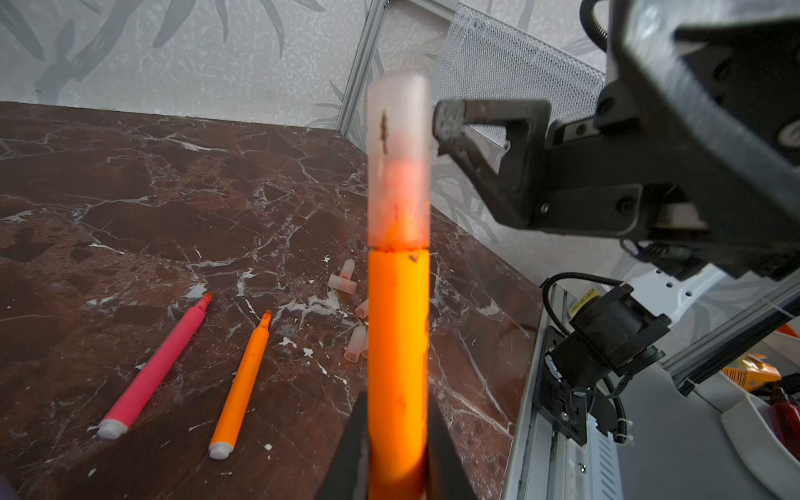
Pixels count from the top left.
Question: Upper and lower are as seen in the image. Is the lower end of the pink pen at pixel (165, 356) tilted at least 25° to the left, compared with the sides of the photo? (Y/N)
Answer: Y

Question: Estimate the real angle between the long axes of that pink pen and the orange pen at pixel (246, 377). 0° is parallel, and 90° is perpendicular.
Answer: 5°.

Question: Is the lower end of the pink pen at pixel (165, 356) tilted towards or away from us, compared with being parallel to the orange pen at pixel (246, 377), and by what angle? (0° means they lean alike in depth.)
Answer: 1° away.

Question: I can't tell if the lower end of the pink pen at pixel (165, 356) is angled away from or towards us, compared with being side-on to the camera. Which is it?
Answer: Towards.

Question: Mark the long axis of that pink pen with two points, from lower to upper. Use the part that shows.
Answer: (105, 438) and (212, 293)

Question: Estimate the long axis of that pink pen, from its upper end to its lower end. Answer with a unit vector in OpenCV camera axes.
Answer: (0.01, 0.57, -0.82)

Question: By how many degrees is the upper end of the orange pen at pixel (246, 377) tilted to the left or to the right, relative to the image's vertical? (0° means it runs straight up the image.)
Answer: 19° right.

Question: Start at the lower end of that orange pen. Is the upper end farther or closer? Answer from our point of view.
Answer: Farther.

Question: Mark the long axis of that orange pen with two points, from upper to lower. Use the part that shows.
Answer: (268, 311) and (218, 459)

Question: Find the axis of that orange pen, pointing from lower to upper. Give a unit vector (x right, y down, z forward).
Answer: (-0.09, -0.60, 0.79)

